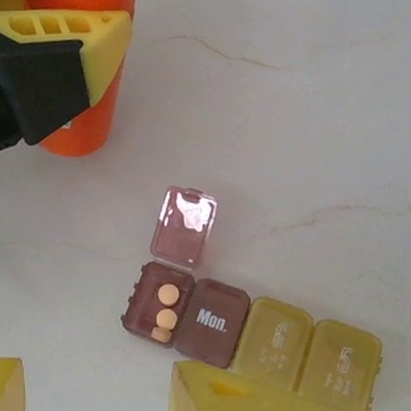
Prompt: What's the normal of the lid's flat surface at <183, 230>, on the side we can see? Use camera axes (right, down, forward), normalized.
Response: [-0.17, 0.01, -0.98]

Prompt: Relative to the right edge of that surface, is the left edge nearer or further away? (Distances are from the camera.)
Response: further away

